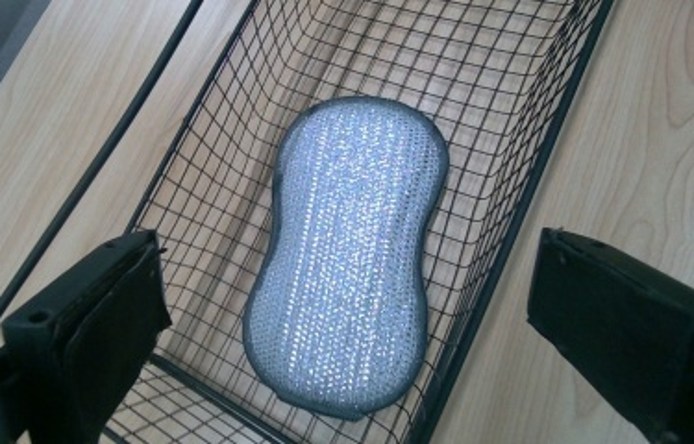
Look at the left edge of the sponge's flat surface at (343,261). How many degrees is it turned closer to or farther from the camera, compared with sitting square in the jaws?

farther by 11°

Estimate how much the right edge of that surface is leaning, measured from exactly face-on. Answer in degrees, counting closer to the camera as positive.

5

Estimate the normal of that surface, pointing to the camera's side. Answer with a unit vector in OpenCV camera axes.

[-0.08, -0.21, -0.97]

